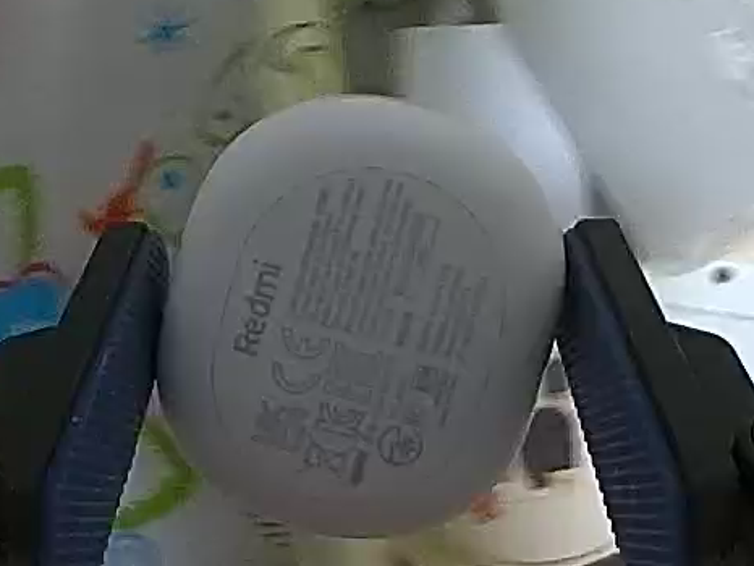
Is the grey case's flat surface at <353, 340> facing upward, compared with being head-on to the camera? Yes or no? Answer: No
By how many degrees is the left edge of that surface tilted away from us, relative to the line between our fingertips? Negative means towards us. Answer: -1
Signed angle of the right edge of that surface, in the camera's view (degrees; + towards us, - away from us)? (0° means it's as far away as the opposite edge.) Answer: -1
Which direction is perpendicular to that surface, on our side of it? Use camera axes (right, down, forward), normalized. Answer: x=0.03, y=0.10, z=-0.99
